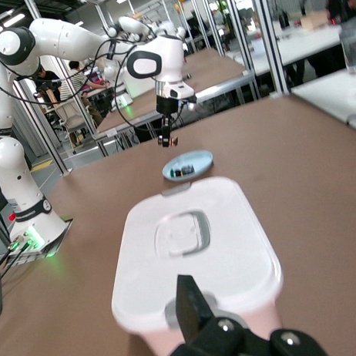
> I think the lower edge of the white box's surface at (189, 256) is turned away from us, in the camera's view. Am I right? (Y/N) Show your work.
Normal (right, down, forward): [-0.32, -0.84, -0.43]
Result: N
